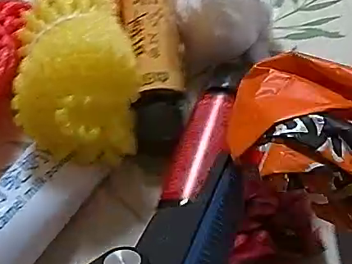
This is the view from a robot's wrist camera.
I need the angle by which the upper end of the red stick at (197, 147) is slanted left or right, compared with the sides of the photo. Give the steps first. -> Ends: upper (223, 88); lower (172, 207)
Result: Right by 23°.
